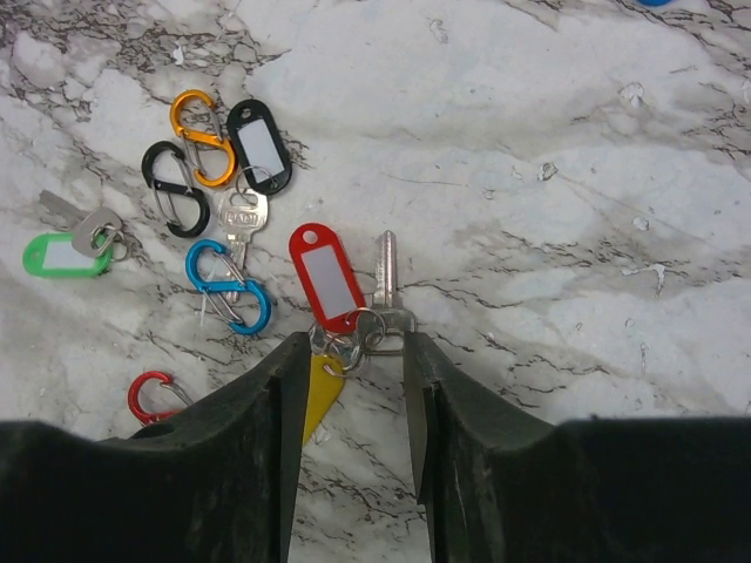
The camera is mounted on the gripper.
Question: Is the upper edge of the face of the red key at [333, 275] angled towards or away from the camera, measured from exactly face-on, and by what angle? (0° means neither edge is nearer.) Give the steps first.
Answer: Normal (right, down, forward): x=0.05, y=-0.04, z=-1.00
Result: Away from the camera by 3 degrees.

